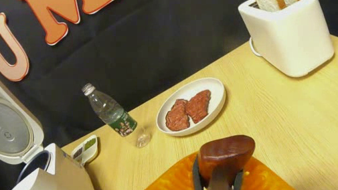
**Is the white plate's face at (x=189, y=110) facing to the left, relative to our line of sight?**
Yes

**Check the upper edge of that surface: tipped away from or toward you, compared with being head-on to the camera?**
Away

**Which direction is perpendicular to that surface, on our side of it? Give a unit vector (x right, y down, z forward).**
[-0.59, -0.66, -0.47]

